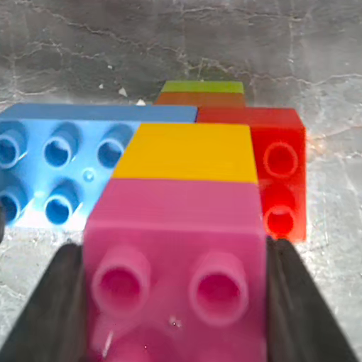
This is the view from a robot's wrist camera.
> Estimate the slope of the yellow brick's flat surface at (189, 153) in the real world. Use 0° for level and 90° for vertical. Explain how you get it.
Normal (right, down, forward): [0.00, -0.92, -0.38]
Up: [-0.11, 0.36, -0.92]
Result: 89°.
